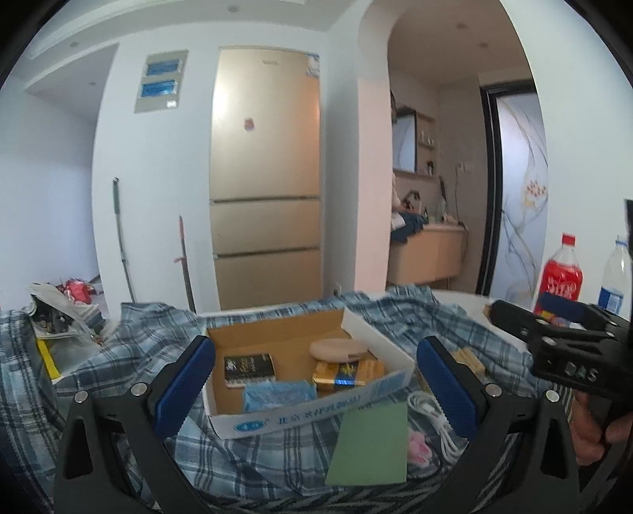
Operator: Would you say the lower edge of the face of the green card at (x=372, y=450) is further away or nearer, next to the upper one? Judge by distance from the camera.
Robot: nearer
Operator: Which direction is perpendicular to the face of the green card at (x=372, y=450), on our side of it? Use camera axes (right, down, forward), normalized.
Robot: (-0.15, -0.99, -0.05)
